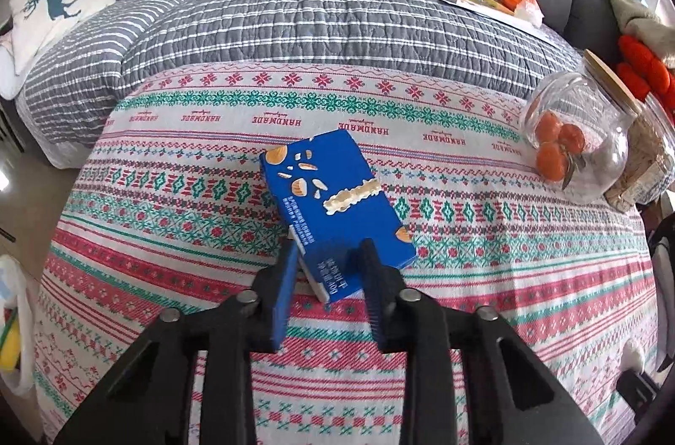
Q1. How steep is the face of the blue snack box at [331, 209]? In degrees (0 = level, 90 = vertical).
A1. 1 deg.

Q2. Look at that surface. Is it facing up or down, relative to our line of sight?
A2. Up.

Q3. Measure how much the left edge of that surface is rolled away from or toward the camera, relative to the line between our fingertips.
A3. 3 deg toward.

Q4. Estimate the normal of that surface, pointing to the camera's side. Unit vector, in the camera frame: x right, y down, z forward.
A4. x=0.09, y=-0.39, z=-0.92

